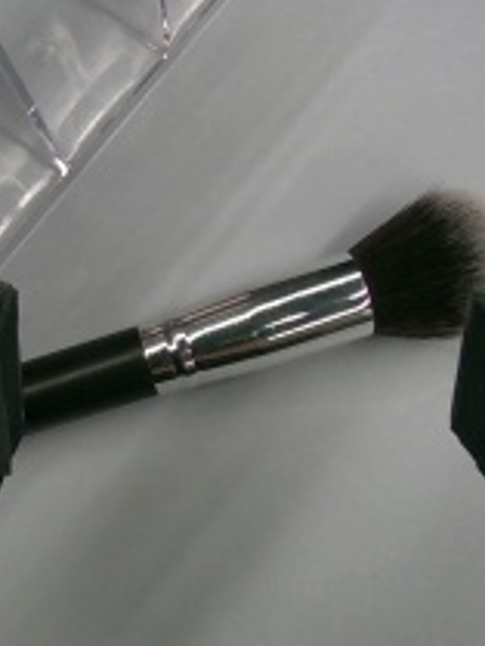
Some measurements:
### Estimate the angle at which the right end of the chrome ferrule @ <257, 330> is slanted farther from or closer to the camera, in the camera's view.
4 degrees farther

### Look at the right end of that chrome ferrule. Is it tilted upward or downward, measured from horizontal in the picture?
up

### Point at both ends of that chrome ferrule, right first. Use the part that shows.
<370, 295> and <147, 364>

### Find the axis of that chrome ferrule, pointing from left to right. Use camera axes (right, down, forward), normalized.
x=0.95, y=-0.30, z=0.05

